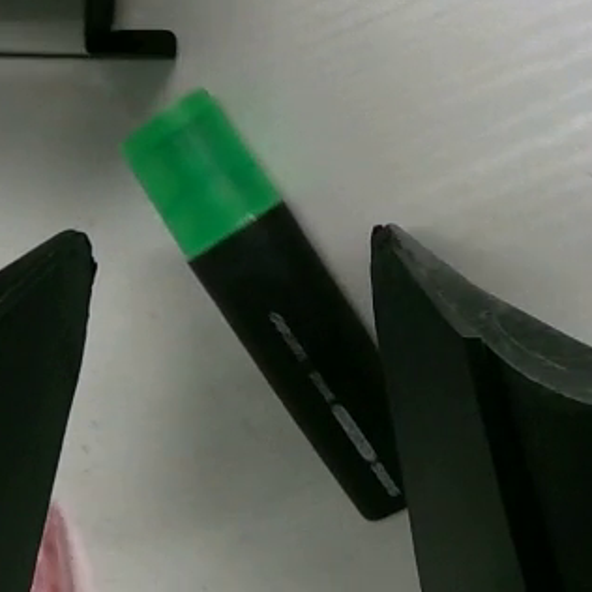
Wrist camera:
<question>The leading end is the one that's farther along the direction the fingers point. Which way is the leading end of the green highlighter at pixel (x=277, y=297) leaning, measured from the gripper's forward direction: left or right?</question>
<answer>Left</answer>
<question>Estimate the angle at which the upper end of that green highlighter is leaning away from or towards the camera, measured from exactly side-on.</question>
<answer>Towards the camera by 5°</answer>
